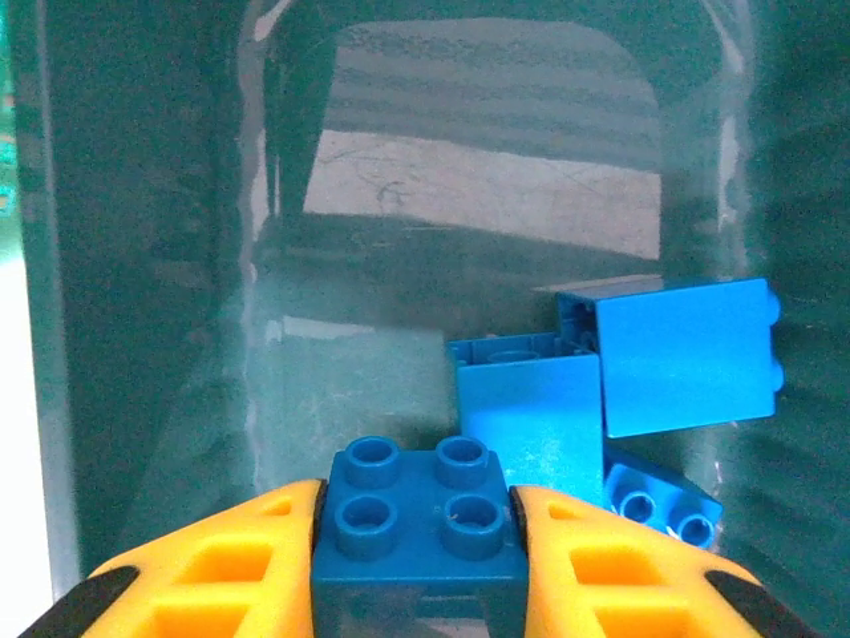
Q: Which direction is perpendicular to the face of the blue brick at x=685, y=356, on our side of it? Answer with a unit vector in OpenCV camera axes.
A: x=0.01, y=0.06, z=-1.00
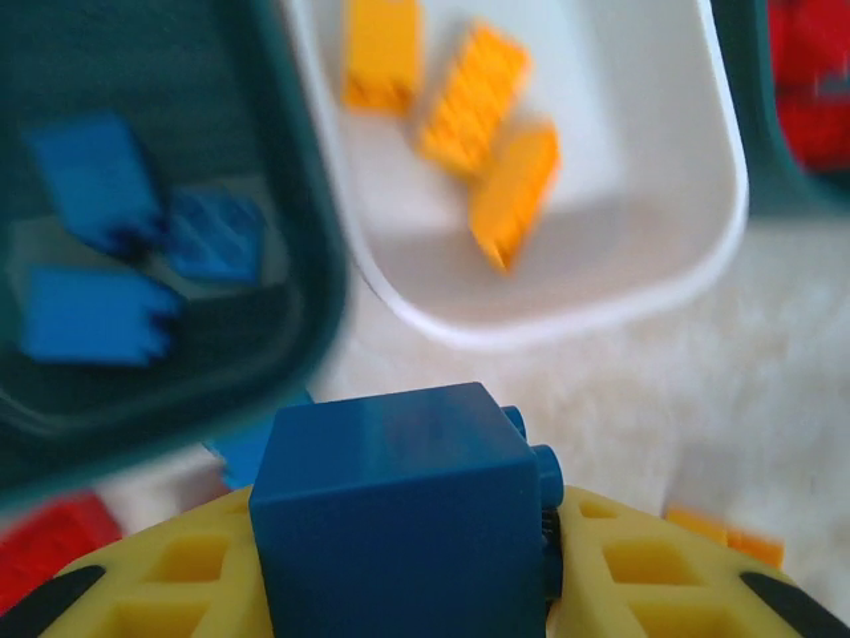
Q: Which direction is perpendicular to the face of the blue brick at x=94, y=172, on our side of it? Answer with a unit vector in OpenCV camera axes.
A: x=0.23, y=-0.02, z=-0.97
